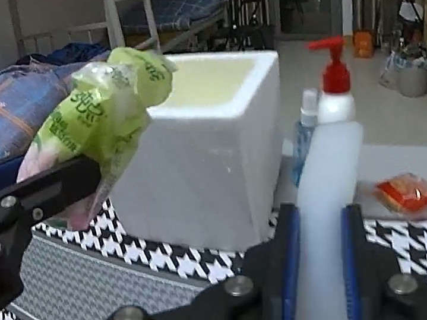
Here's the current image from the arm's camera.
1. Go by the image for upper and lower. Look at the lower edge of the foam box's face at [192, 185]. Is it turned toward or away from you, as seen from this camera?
Away
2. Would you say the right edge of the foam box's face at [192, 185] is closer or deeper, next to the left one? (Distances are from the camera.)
Closer
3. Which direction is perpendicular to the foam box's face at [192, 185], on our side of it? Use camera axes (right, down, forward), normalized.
[-0.31, 0.55, -0.78]
